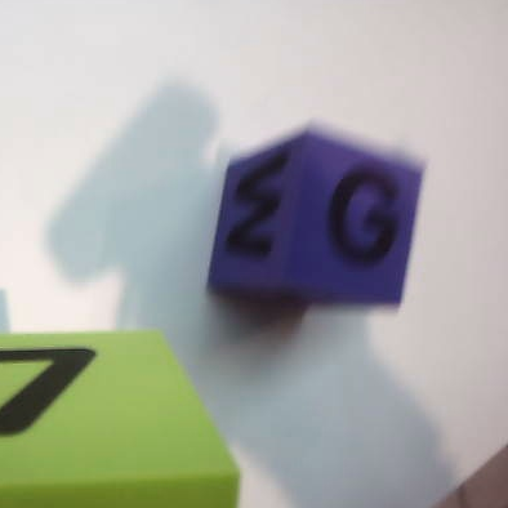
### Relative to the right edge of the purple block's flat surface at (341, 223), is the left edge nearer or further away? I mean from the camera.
Nearer

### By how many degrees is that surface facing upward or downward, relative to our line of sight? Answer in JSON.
{"direction": "up", "degrees": 6}

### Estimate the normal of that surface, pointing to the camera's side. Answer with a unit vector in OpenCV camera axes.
[0.55, -0.04, -0.84]

